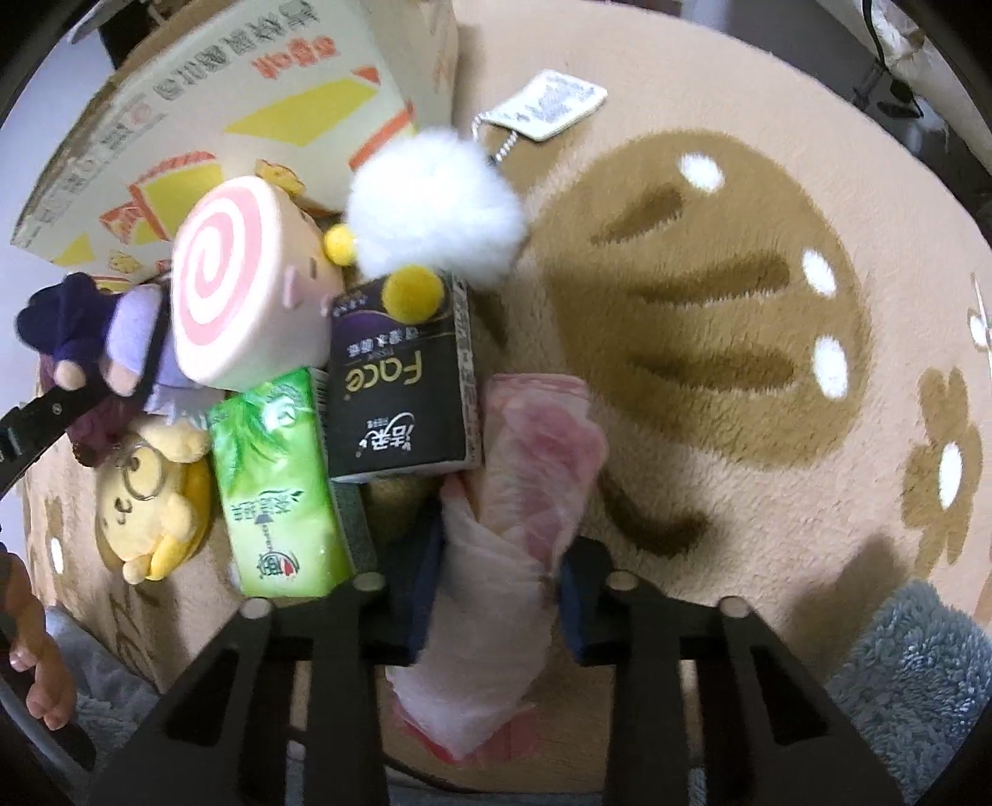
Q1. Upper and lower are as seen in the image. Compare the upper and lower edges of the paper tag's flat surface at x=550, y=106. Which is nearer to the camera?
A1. lower

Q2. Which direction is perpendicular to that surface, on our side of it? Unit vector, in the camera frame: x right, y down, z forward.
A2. x=-0.19, y=-0.15, z=-0.97

